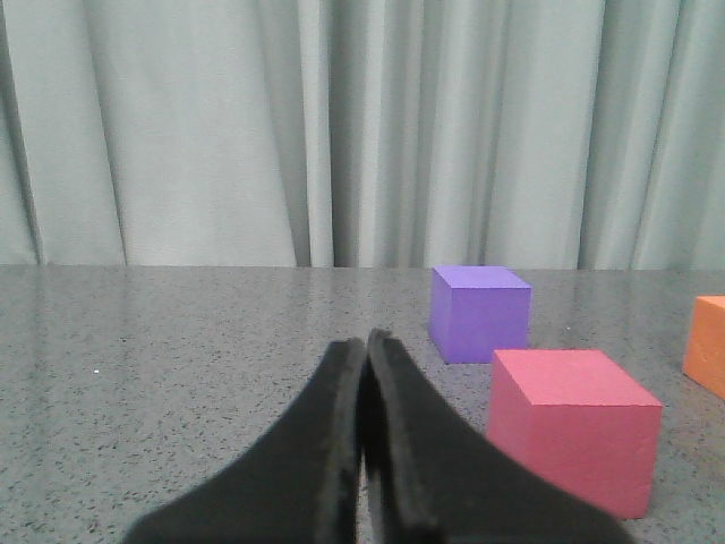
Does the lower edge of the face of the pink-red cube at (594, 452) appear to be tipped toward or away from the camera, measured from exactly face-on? away
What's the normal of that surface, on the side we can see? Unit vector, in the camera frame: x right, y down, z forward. x=0.04, y=0.26, z=-0.96
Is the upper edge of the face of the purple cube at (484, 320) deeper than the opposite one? no
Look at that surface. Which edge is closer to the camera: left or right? left
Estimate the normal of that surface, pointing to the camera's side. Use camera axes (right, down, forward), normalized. x=0.09, y=0.29, z=-0.95
